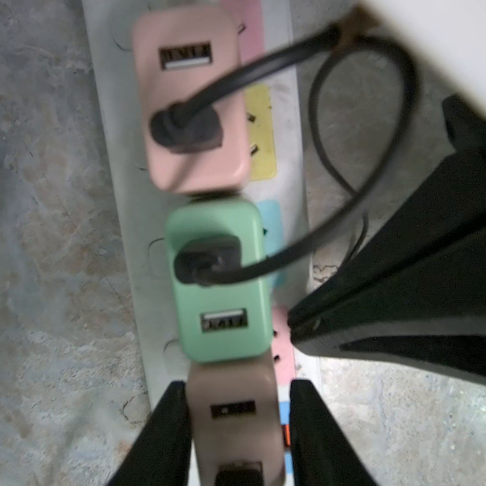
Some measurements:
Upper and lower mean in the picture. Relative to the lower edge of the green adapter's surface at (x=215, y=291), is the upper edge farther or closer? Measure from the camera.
closer
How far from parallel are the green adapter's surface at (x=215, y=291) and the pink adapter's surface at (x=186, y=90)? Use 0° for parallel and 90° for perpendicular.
2 degrees
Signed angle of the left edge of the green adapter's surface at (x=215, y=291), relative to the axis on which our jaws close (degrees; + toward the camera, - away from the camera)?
0
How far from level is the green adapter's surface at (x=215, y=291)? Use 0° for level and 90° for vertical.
4 degrees
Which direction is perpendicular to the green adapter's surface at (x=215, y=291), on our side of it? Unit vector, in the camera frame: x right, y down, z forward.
[0.00, 0.14, -0.99]
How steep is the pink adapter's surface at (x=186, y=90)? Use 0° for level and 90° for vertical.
6 degrees
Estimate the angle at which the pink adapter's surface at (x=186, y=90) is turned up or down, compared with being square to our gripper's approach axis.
up by 24 degrees
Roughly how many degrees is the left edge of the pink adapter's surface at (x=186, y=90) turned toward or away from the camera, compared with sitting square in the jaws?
toward the camera by 1 degree
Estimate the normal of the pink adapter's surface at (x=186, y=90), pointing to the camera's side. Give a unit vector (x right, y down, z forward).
[0.01, 0.10, -0.99]
